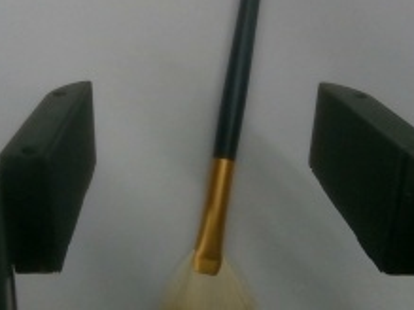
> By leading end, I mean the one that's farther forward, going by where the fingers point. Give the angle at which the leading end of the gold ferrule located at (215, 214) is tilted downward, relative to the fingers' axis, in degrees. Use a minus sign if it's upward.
-60
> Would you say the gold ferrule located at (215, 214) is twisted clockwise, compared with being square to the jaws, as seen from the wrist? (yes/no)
Yes
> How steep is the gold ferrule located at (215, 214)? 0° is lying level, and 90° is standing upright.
0°
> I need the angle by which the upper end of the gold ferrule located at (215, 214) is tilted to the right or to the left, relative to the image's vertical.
10° to the right
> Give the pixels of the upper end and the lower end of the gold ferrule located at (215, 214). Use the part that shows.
(224, 158) and (204, 273)
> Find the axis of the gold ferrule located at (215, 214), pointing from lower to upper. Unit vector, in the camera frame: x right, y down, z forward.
[0.19, -0.98, 0.05]
